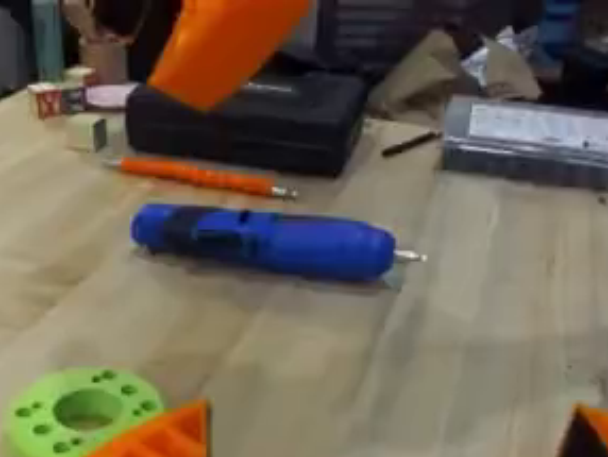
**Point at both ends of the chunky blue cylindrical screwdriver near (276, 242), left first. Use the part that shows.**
(132, 221) and (423, 263)

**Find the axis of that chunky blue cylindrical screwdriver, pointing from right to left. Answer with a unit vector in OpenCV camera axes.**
(-0.98, -0.15, 0.14)

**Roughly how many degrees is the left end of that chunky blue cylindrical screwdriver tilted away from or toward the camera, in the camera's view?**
Away by 10 degrees

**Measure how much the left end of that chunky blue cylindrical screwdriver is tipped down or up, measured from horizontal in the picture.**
Up by 8 degrees

